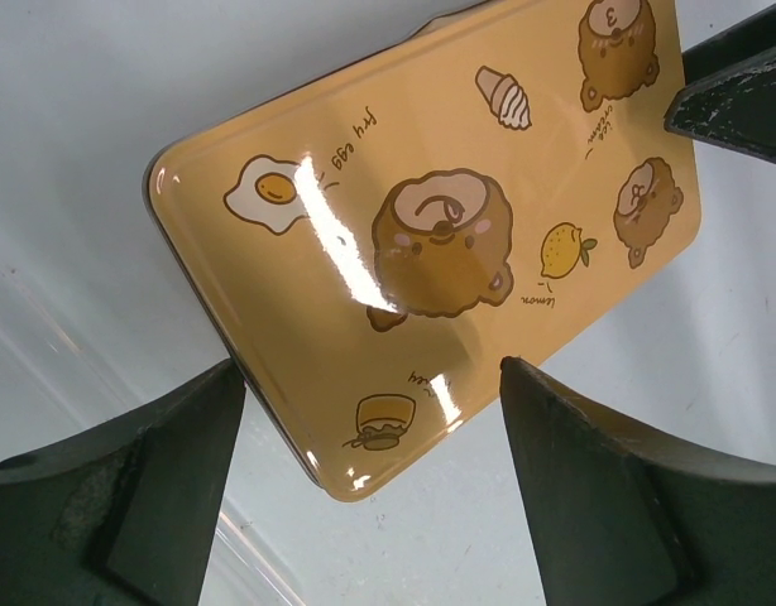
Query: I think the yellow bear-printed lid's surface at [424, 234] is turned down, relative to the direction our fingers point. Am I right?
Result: No
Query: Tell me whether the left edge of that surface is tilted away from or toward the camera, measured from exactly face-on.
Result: Toward
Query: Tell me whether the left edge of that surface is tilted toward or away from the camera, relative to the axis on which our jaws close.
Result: Toward
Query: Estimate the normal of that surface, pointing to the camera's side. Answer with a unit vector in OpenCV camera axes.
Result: x=0.44, y=0.19, z=-0.88
